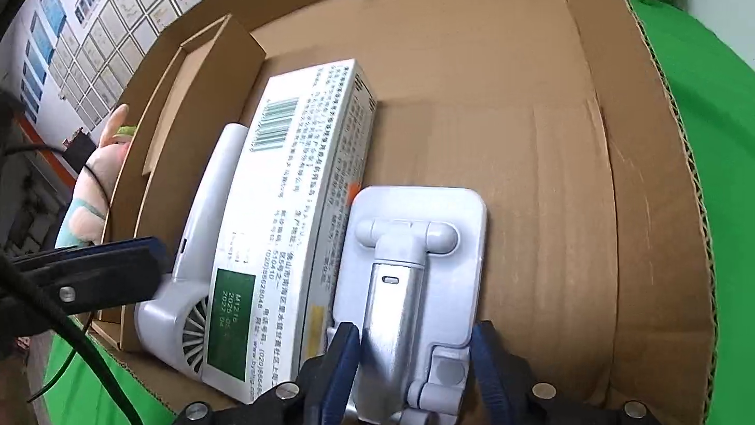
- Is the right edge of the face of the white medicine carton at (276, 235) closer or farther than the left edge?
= closer
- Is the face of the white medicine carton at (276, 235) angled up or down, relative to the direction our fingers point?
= up
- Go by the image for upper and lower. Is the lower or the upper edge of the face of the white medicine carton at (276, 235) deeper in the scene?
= upper
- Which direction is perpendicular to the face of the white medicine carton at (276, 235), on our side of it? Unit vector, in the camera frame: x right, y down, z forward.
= (-0.35, -0.35, -0.87)
